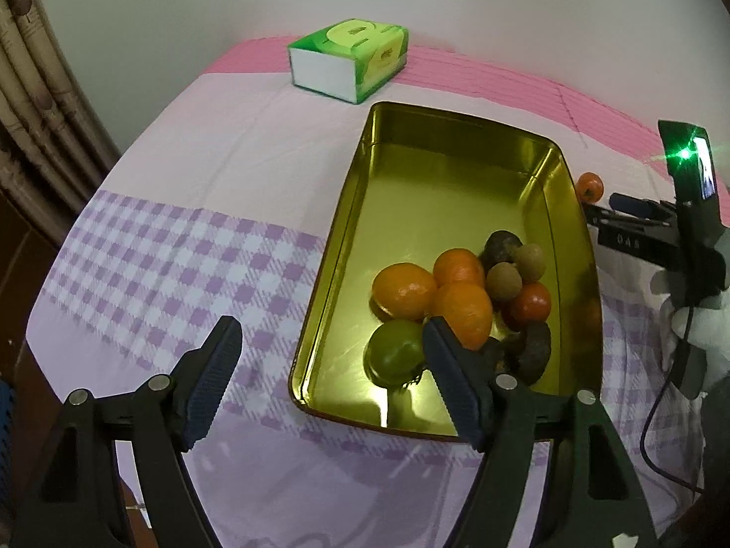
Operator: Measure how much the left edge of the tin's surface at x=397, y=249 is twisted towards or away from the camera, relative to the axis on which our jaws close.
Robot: 4 degrees away from the camera
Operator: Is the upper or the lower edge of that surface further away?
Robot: The upper edge
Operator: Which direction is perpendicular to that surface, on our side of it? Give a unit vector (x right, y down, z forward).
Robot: (0.04, -0.43, -0.90)
